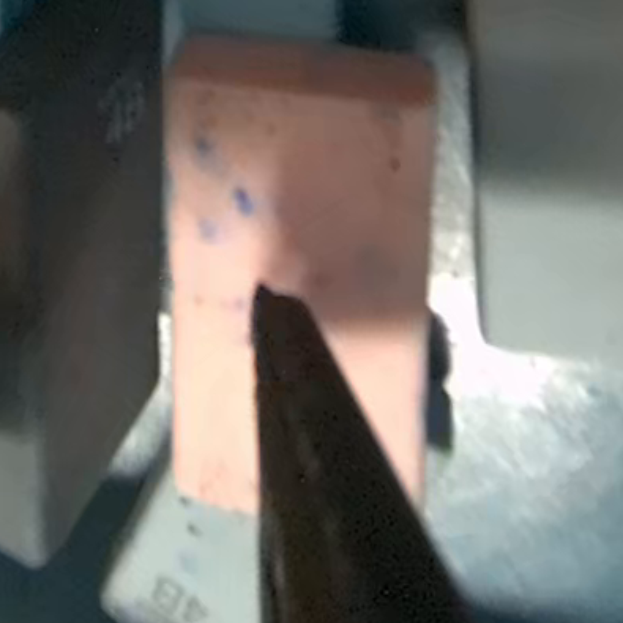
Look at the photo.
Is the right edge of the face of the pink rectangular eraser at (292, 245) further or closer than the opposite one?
closer

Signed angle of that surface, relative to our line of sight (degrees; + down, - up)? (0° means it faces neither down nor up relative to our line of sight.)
36

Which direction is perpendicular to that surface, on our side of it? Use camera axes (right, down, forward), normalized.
(-0.15, 0.62, -0.77)

